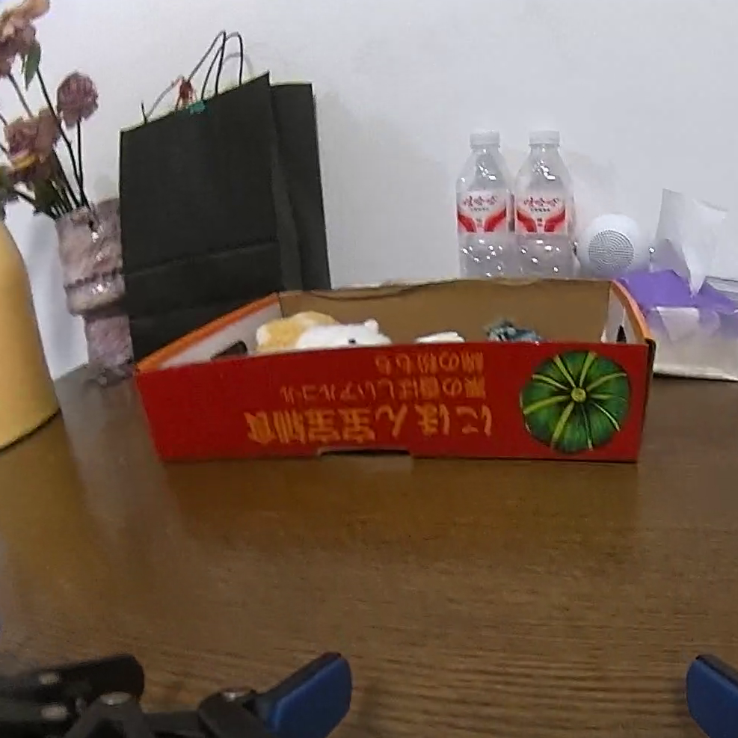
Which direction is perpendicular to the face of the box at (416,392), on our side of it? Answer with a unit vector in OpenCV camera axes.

x=-0.31, y=0.33, z=-0.89

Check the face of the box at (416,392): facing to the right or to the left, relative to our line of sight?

left

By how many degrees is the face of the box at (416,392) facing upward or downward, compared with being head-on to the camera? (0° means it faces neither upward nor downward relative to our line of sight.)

down by 22 degrees

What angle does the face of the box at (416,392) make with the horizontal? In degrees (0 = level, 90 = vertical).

89 degrees

